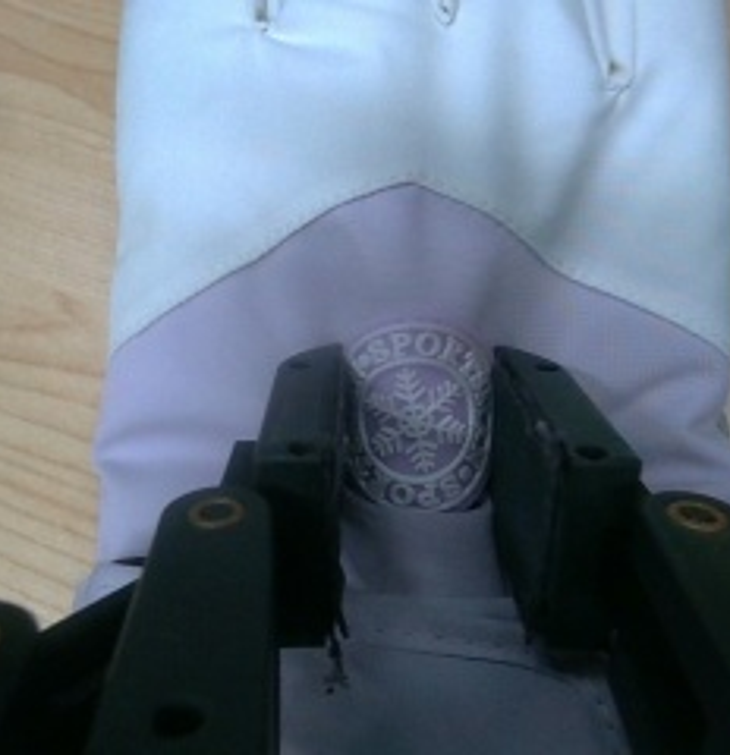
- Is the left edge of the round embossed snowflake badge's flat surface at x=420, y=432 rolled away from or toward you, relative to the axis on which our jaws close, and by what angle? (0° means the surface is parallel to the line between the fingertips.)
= 1 degree toward me
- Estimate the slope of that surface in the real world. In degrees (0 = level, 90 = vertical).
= 10 degrees
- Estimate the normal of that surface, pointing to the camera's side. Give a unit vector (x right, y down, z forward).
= x=0.04, y=-0.21, z=-0.98
